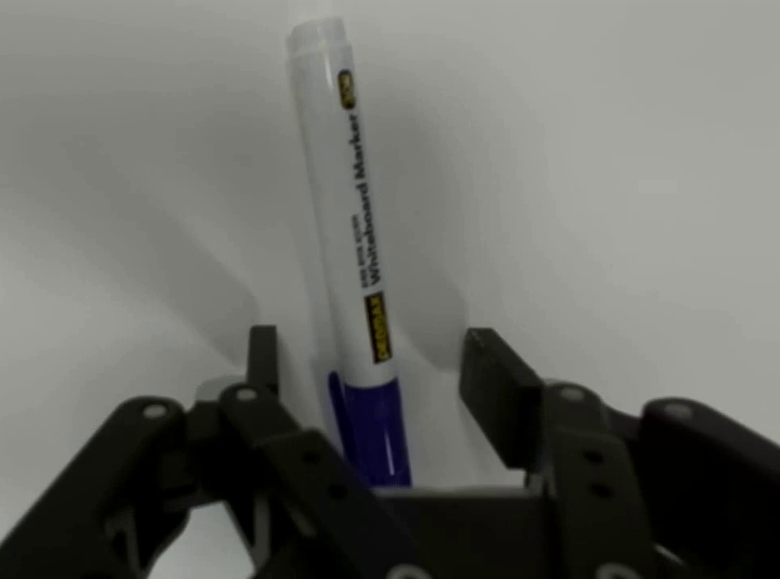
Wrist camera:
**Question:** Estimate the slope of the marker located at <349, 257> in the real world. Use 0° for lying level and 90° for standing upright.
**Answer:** 4°

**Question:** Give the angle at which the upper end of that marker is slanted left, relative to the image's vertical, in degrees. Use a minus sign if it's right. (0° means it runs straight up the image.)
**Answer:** 8

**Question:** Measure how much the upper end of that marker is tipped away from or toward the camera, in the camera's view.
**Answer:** 9° toward the camera

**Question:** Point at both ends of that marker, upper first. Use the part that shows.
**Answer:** <315, 19> and <383, 487>

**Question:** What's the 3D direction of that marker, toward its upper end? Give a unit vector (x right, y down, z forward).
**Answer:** x=-0.13, y=-0.97, z=-0.20

